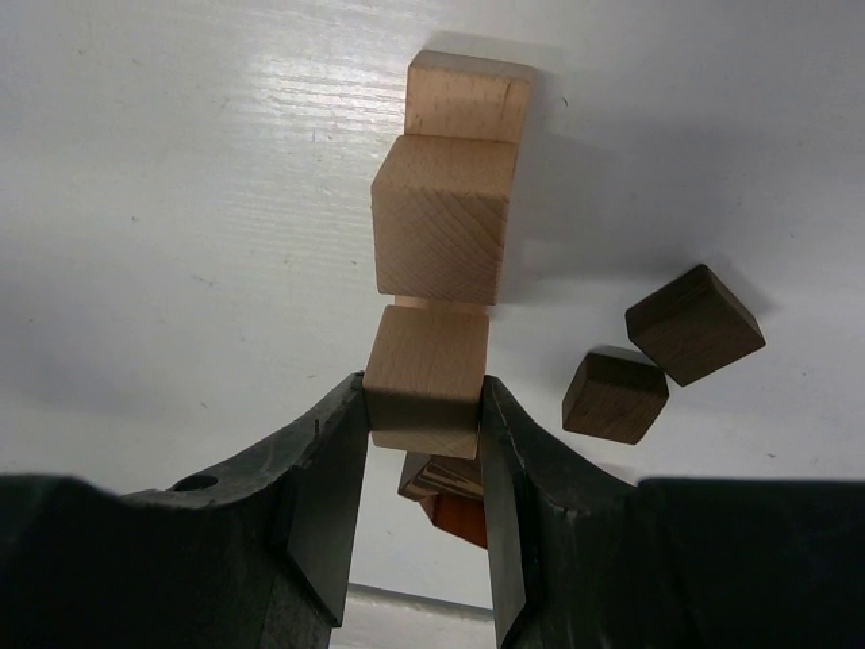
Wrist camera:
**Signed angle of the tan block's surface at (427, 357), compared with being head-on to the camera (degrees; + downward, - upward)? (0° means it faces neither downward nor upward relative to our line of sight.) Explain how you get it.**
Normal (right, down, forward): [-0.01, -0.69, -0.73]
Result: -40

